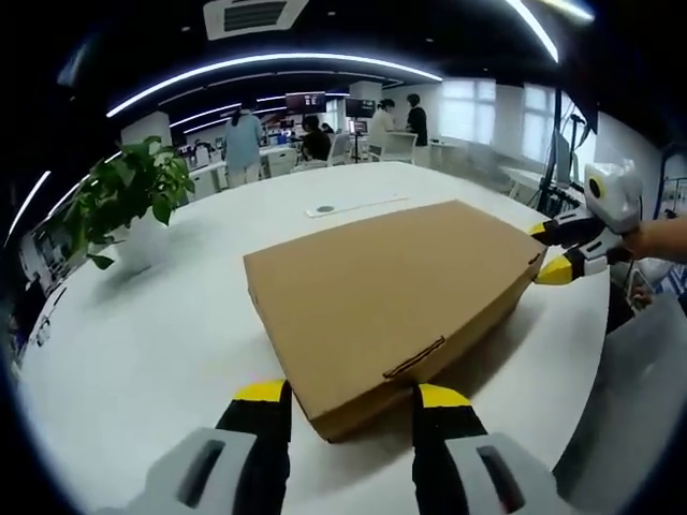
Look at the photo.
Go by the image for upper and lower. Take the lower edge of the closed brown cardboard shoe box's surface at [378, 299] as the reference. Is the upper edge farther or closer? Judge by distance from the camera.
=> Farther
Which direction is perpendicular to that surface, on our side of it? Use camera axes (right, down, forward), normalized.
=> [-0.05, -0.83, -0.55]
